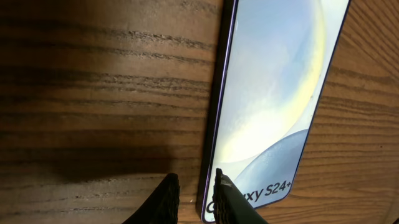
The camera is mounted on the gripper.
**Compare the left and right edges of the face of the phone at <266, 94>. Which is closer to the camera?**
Left

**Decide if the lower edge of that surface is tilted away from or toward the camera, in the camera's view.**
Away

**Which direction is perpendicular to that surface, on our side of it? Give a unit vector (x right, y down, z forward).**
[0.41, 0.33, -0.85]

